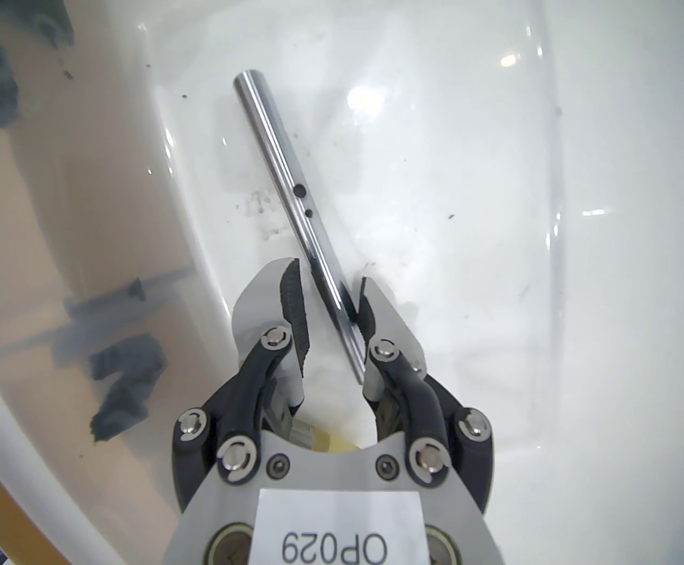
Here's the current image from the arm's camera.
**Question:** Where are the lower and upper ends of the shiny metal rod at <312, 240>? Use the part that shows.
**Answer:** <369, 380> and <245, 71>

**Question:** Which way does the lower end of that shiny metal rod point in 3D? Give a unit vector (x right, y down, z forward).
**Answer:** (0.36, 0.91, 0.20)

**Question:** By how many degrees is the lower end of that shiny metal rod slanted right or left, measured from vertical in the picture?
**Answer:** right by 22 degrees

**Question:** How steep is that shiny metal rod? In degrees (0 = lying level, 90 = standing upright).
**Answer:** 2 degrees

